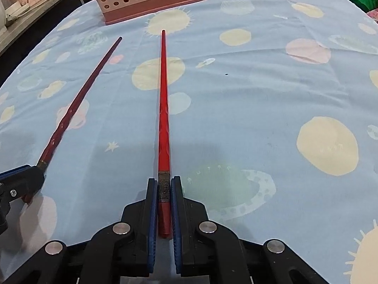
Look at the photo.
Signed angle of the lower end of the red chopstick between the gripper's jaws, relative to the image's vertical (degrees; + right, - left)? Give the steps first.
Ends: lower (x=164, y=238); upper (x=163, y=30)
Result: 0

